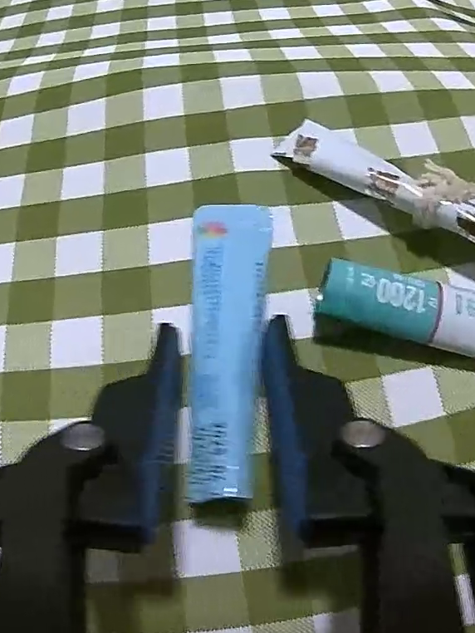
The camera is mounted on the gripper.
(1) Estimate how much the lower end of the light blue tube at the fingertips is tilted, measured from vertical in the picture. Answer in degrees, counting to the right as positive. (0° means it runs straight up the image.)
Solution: -2
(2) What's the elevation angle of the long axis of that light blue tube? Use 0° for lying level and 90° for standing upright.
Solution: 1 degree
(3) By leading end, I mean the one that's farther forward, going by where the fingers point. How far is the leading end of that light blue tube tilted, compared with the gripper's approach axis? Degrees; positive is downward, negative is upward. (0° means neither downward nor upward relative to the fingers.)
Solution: -38
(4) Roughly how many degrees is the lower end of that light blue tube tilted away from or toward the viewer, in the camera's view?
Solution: 23 degrees toward
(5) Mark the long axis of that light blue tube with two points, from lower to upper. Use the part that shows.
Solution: [218, 507] and [230, 204]
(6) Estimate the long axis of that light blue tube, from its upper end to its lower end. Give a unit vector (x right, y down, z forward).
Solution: (-0.03, 0.90, -0.43)
